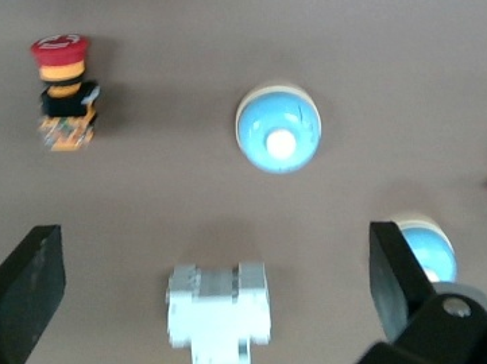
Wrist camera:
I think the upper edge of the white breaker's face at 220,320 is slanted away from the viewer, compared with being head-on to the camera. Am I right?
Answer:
No
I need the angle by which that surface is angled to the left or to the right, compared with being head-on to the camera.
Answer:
2 degrees to the left
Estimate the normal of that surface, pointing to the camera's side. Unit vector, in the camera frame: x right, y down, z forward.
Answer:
[0.00, 0.42, -0.91]
